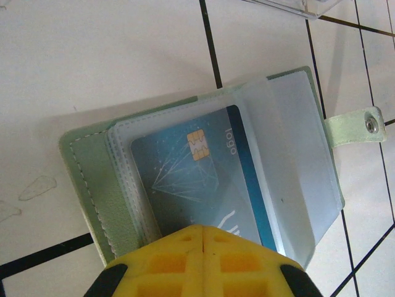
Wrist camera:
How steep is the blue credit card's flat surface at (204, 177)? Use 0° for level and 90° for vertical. 1 deg
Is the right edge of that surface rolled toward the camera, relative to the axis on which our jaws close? No
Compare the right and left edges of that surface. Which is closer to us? Left
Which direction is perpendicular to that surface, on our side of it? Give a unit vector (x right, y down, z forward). x=0.58, y=-0.08, z=-0.81
